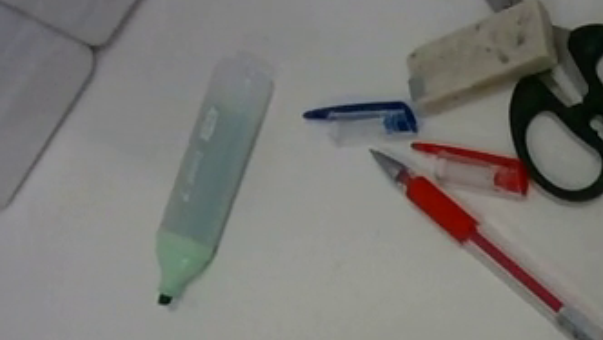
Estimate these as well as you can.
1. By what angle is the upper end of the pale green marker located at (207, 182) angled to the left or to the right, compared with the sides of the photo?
20° right
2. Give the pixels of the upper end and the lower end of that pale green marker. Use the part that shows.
(253, 56) and (163, 304)
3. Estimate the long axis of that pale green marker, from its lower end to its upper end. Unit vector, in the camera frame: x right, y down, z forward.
(0.38, -0.92, 0.05)
